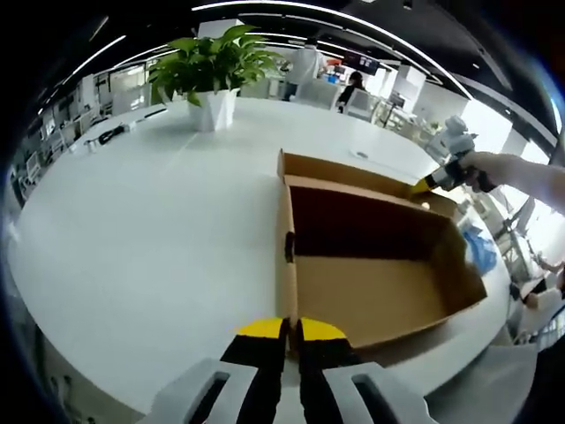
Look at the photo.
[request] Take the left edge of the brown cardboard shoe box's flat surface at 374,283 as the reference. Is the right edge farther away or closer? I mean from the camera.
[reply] Farther away.
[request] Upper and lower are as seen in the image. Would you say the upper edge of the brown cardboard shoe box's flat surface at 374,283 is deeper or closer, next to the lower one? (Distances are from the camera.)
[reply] Deeper.
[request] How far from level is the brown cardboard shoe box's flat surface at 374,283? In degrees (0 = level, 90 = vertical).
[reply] 1 deg.
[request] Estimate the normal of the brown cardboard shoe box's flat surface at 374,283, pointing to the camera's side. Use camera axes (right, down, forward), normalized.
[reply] x=0.14, y=-0.69, z=-0.71
